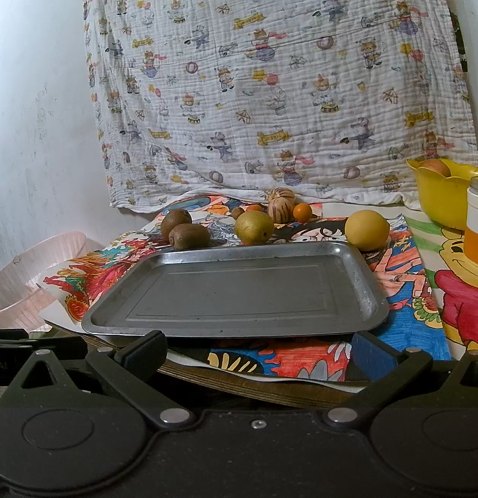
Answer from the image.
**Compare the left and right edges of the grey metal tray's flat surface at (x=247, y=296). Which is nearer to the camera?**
The right edge.

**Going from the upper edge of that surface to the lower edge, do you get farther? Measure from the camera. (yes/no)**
No.

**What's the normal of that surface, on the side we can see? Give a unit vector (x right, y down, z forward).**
x=-0.14, y=-0.92, z=-0.36

